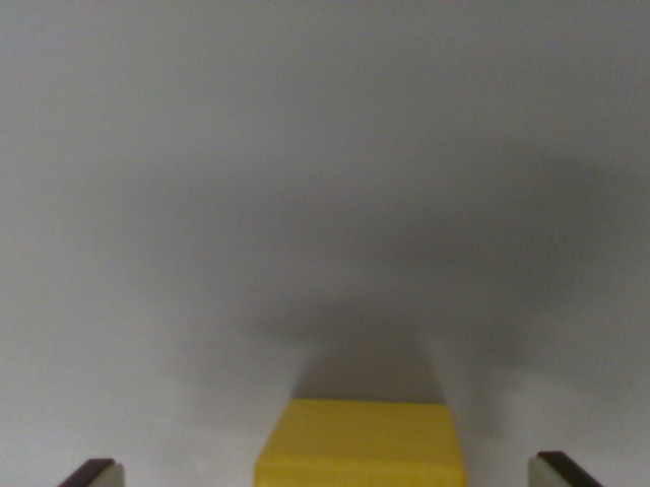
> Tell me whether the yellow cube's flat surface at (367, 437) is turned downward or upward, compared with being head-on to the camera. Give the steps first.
Normal (right, down, forward): x=0.02, y=-1.00, z=-0.08
Result: up
